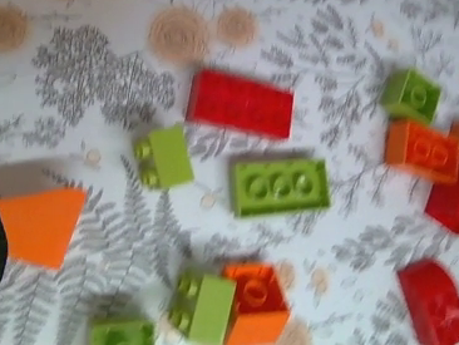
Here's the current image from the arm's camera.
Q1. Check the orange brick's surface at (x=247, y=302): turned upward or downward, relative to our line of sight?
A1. up

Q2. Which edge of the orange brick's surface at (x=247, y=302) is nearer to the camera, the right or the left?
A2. left

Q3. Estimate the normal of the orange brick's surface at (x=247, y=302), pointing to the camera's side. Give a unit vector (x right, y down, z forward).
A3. x=0.29, y=-0.72, z=-0.63

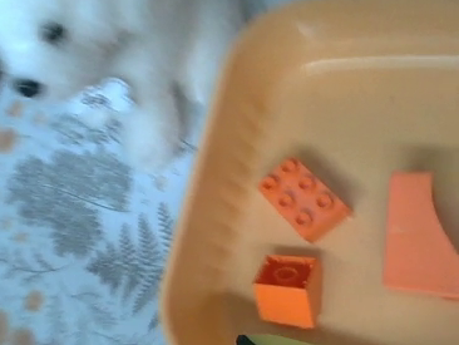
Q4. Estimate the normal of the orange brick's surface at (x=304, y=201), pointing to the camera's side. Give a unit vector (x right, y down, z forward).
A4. x=-0.40, y=-0.26, z=-0.88

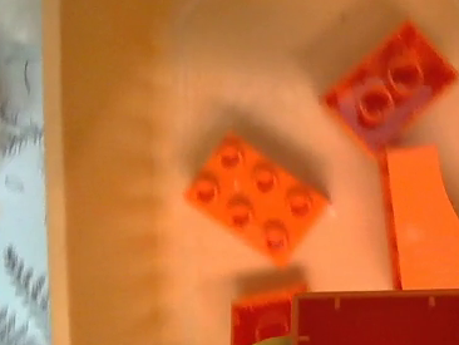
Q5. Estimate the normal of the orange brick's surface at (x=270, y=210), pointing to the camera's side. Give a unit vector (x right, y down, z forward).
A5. x=-0.20, y=0.08, z=-0.98

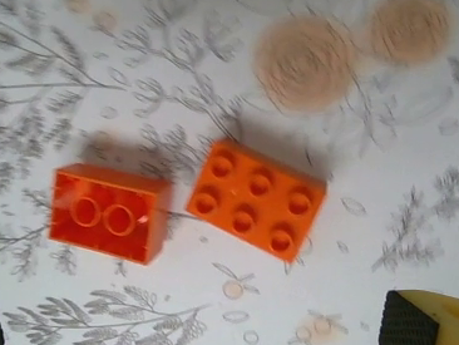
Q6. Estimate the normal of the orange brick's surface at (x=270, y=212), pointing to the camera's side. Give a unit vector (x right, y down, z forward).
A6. x=-0.21, y=0.15, z=-0.97

